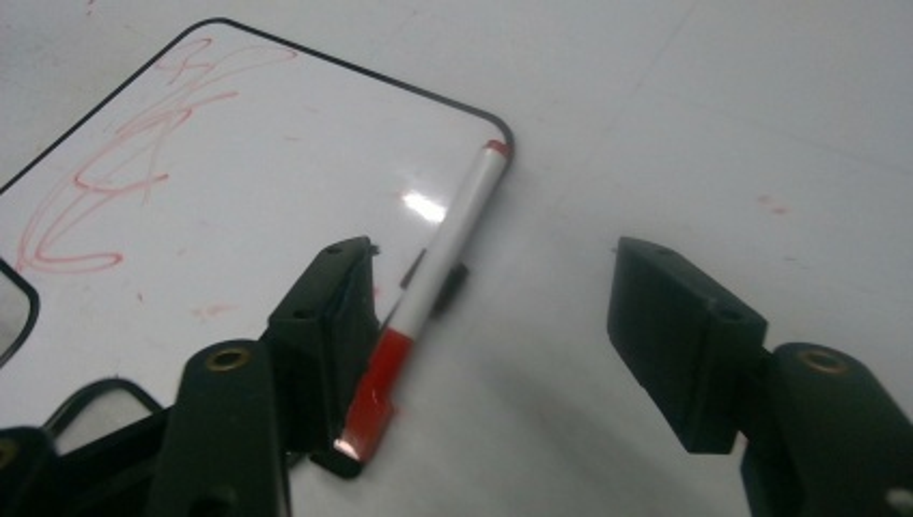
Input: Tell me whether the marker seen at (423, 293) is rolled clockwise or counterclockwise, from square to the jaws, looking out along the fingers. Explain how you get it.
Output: Ends: upper (499, 141); lower (342, 454)
Axis, lower to upper (right, down, forward): [0.40, -0.83, 0.38]
Fingers: [-0.01, -0.29, 0.96]
Result: CW.
